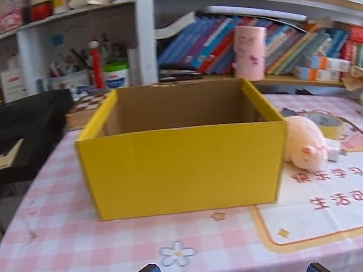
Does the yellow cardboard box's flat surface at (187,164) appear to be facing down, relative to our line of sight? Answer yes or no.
yes
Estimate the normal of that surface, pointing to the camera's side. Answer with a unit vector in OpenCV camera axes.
(0.03, 0.44, -0.90)
